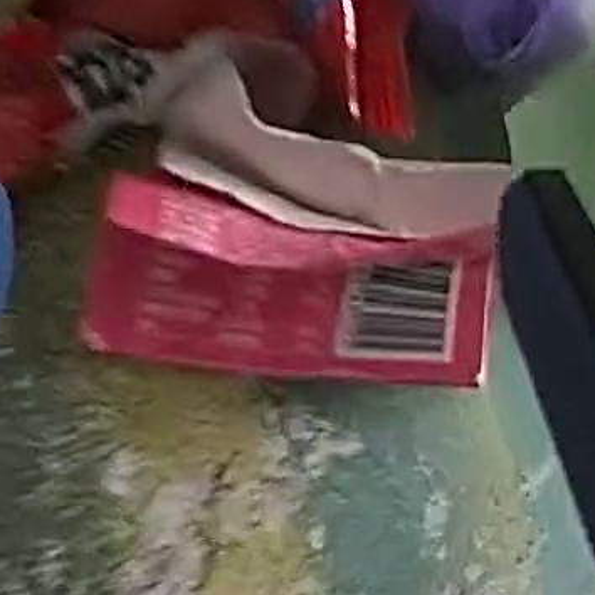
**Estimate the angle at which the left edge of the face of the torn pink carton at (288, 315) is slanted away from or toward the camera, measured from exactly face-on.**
0 degrees.

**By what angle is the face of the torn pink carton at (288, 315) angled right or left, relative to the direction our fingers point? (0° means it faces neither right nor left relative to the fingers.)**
3 degrees left.

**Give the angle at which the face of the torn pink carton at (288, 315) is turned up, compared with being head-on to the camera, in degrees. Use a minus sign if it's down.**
-10

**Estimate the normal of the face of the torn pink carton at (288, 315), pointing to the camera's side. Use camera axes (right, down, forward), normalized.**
(0.01, 0.15, -0.99)

